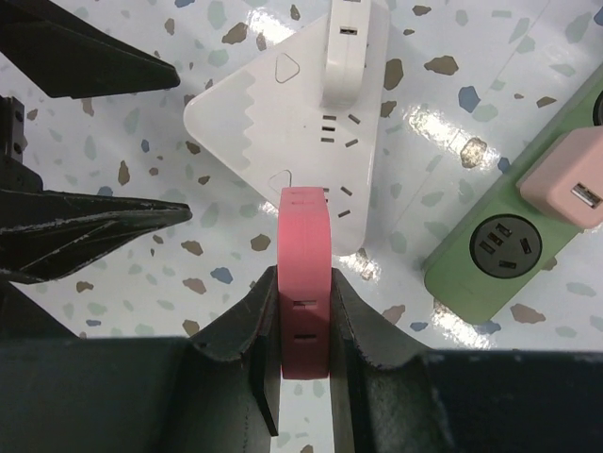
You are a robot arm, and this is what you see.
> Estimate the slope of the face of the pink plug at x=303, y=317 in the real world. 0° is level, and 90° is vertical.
18 degrees
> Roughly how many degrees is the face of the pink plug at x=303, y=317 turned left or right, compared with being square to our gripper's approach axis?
1 degree right
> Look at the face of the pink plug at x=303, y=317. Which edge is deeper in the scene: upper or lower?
Lower
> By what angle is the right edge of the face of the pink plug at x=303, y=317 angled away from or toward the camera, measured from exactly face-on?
0 degrees
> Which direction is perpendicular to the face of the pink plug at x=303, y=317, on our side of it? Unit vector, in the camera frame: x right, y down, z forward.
[0.00, 0.31, -0.95]
